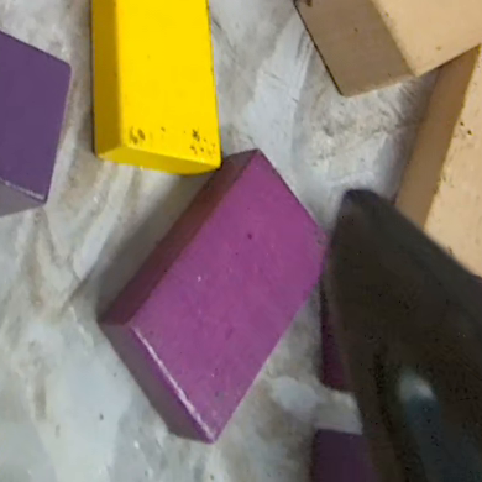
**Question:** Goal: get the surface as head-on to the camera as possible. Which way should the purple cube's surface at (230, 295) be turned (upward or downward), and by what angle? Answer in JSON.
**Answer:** {"turn": "down", "degrees": 5}

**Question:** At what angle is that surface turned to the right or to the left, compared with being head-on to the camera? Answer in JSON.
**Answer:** {"direction": "right", "degrees": 34}

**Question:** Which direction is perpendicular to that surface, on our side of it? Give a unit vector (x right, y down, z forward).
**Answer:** (0.56, -0.12, -0.82)

